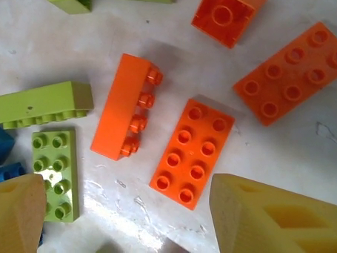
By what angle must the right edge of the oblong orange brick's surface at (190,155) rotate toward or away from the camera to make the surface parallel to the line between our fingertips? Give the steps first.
Normal (right, down, forward): [-0.14, 0.07, -0.99]
Line between the fingertips: [0.99, -0.02, 0.14]
Result: turn it away from the camera by 17 degrees
